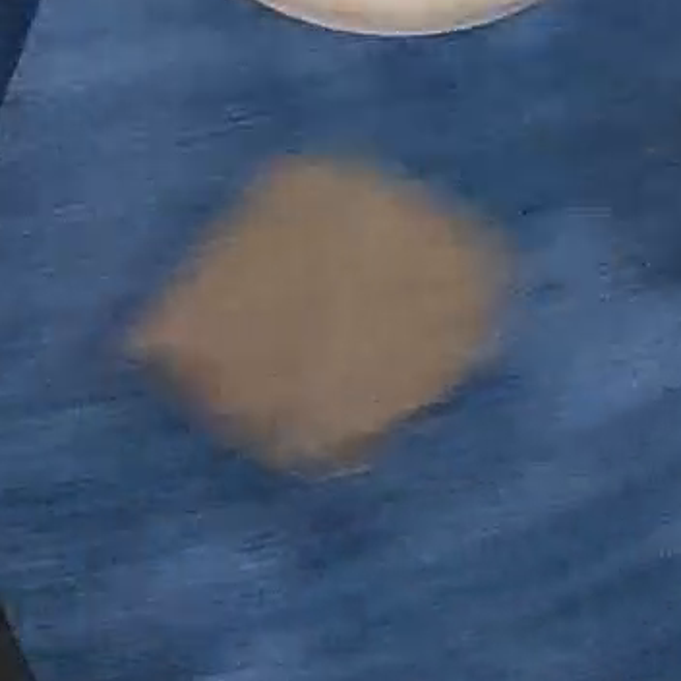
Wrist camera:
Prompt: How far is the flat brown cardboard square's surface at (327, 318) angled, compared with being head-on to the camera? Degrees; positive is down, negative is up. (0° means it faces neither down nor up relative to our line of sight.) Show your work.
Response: Normal (right, down, forward): x=0.11, y=-0.18, z=-0.98
Result: -12

